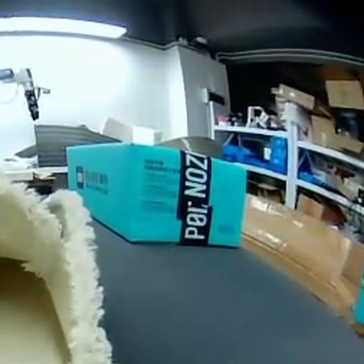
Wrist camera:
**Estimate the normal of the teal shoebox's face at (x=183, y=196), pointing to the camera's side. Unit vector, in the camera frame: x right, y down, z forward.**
x=0.56, y=0.12, z=-0.82

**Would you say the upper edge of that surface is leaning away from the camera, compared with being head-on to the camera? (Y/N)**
N

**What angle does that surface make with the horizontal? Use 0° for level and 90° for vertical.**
89 degrees

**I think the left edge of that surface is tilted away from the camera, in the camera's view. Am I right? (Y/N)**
N

